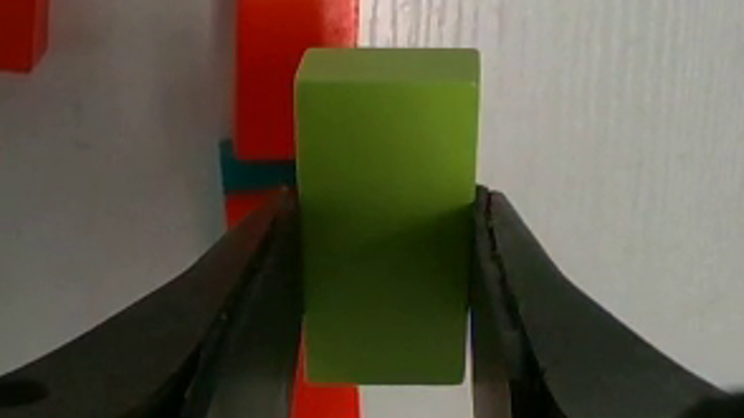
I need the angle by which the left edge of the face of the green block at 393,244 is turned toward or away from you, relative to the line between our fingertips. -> 2° toward
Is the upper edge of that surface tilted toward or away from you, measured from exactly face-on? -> toward
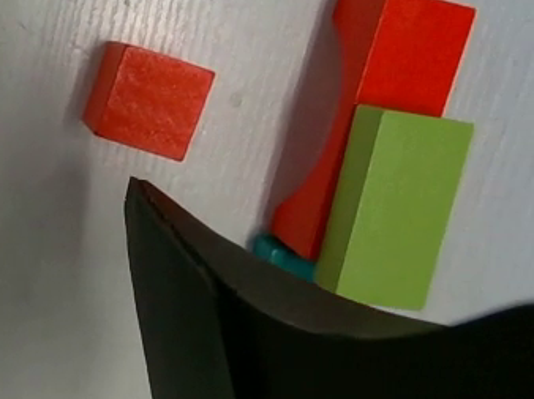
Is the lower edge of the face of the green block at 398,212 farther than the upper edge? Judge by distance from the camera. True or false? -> true
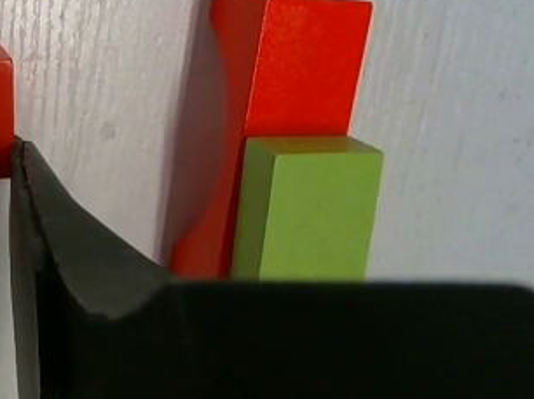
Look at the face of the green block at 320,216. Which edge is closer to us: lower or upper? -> upper
